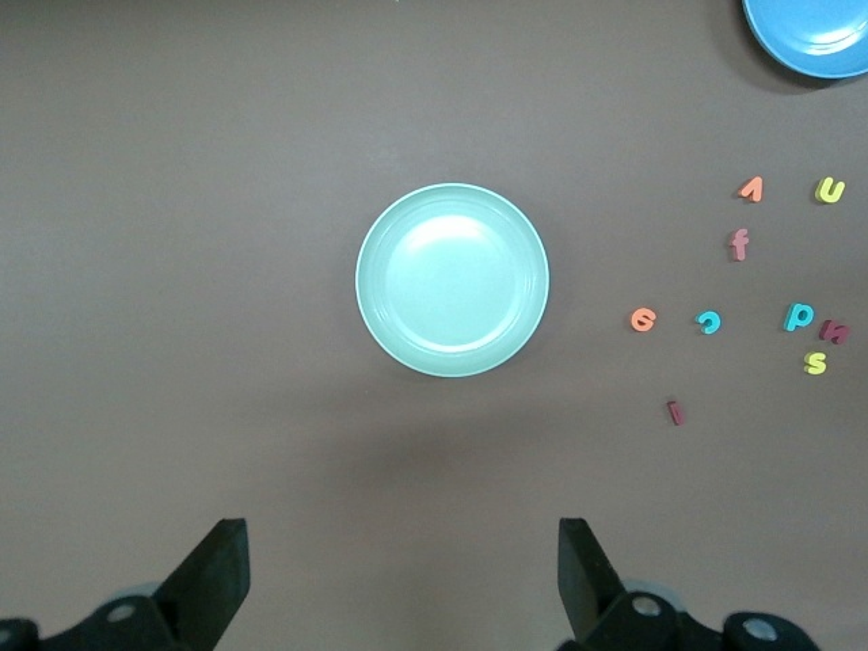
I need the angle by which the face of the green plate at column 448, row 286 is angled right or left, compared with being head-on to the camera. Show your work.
Normal (right, down, forward): [0.01, 0.13, -0.99]
Result: 2 degrees right

